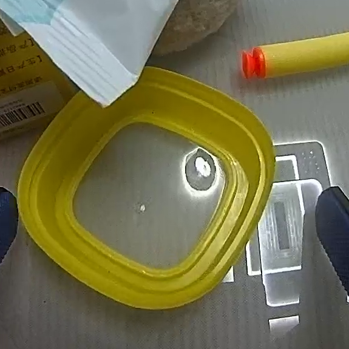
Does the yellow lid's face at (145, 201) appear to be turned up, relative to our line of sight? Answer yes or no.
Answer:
Yes.
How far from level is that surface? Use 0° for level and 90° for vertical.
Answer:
1°.
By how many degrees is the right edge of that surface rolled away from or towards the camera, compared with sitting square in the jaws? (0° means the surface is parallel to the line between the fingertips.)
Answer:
4° towards.
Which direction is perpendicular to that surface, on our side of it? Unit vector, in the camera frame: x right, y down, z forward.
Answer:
x=-0.04, y=-0.34, z=-0.94
